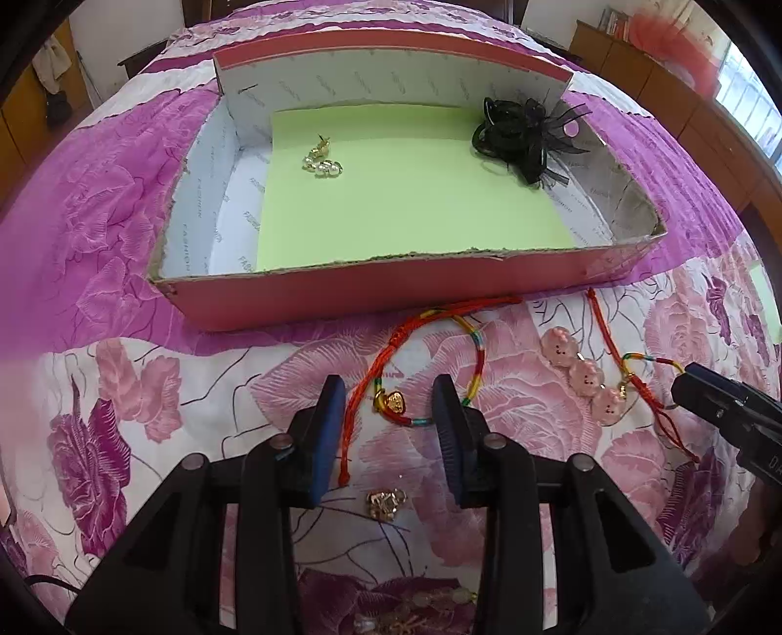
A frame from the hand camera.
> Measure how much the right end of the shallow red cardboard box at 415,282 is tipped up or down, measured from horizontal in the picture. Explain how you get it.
Ends: right 668,261; left 160,317
Result: Up by 6 degrees.
